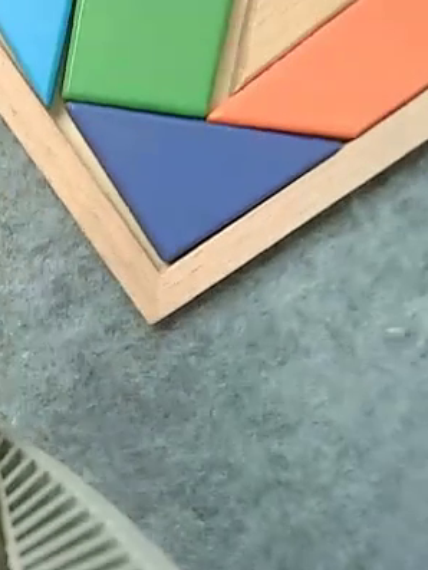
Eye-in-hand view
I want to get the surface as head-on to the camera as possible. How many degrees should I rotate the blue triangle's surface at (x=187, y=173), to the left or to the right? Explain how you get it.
Normal (right, down, forward): x=0.19, y=0.19, z=-0.96
Result: turn it 9 degrees to the left

